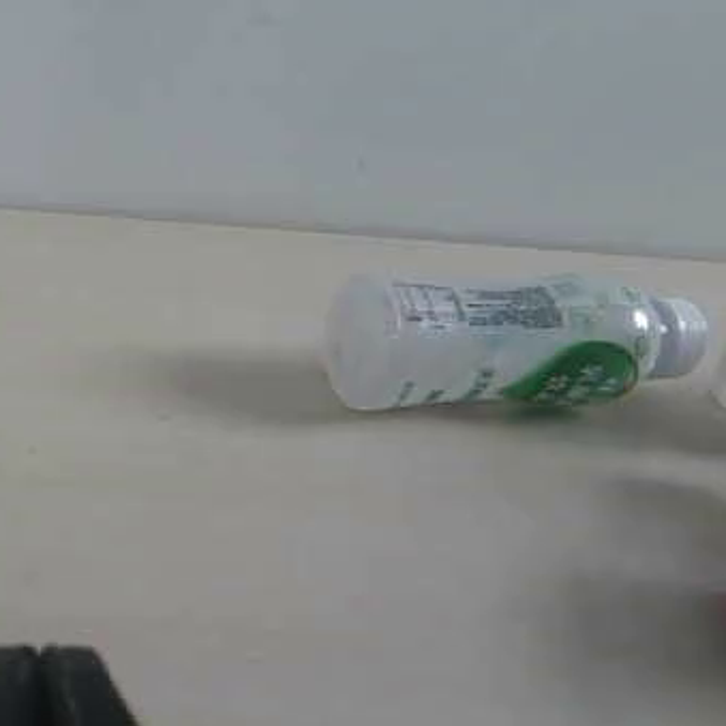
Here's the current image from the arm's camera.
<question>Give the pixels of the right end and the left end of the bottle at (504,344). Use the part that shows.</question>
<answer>(707,337) and (326,349)</answer>
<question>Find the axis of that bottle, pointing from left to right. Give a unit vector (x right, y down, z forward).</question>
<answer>x=0.89, y=-0.02, z=0.45</answer>
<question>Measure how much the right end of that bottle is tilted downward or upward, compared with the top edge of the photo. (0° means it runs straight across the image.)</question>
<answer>2 degrees up.</answer>
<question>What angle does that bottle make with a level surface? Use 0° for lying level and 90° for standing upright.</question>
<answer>1 degree.</answer>
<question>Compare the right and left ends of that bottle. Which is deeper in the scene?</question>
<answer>Right.</answer>
